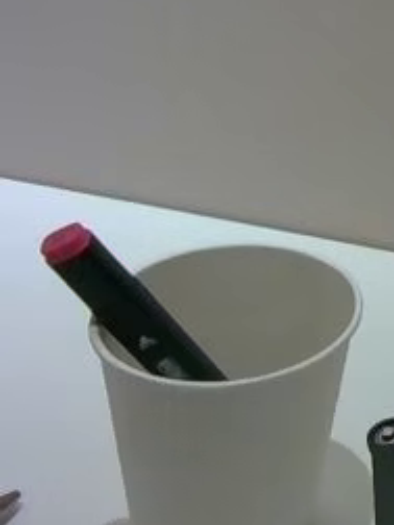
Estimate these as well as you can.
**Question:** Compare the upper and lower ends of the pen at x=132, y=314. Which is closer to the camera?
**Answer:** The upper end.

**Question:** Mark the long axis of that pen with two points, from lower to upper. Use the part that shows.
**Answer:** x=208, y=391 and x=52, y=232

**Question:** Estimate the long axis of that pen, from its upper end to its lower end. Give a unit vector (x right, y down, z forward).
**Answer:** x=0.57, y=0.71, z=0.41

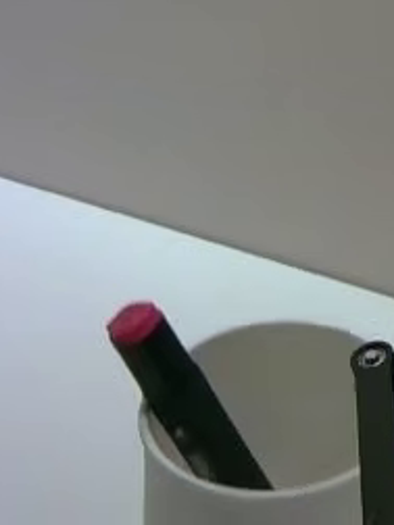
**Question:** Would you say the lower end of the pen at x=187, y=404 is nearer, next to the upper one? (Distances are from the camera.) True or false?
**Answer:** False.

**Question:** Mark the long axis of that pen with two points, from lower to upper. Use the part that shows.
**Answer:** x=253, y=502 and x=122, y=308

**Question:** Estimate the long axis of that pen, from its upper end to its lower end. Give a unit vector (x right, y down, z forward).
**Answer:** x=0.48, y=0.79, z=0.37

